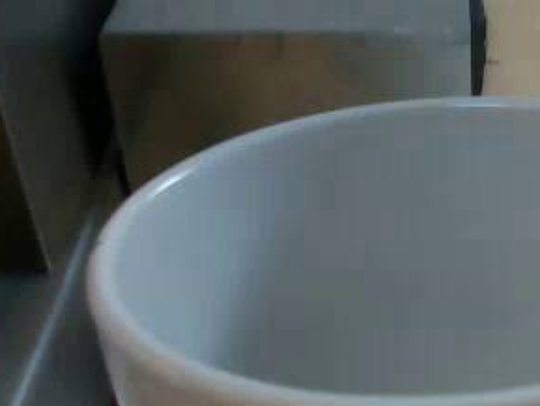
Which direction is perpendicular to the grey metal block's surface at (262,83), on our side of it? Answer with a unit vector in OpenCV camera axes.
x=-0.11, y=0.45, z=-0.89

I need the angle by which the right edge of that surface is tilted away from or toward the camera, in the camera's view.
toward the camera by 7 degrees

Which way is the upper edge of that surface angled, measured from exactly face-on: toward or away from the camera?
toward the camera

